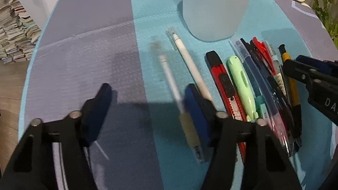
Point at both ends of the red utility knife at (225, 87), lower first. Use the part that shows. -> (240, 124) and (208, 52)
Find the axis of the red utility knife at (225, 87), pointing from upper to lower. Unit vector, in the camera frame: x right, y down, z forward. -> [0.30, 0.92, -0.25]
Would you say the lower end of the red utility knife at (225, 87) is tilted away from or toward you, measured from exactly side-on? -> toward me
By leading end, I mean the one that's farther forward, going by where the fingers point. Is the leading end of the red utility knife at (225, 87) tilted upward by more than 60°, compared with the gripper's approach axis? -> no
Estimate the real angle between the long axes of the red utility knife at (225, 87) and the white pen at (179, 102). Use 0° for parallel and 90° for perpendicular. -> 3°
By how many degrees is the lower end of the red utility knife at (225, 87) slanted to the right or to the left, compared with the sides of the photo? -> to the right by 24°
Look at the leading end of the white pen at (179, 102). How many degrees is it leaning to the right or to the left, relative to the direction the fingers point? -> to the left by 19°
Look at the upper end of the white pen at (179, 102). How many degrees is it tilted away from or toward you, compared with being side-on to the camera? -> away from me by 15°
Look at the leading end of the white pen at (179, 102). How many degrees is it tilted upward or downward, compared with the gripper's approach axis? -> upward by 37°
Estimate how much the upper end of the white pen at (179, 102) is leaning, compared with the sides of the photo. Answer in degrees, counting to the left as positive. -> 20
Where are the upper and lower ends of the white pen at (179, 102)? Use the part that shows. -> (155, 41) and (201, 162)
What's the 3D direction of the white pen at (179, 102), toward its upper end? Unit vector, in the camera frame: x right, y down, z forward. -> [-0.32, -0.90, 0.29]
